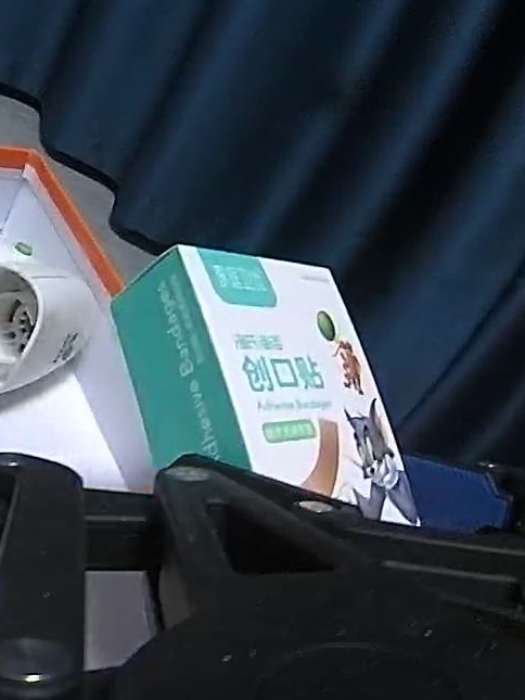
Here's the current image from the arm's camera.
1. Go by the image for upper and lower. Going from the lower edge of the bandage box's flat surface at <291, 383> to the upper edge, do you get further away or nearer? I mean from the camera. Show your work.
Normal (right, down, forward): x=0.69, y=-0.48, z=-0.55
Result: further away
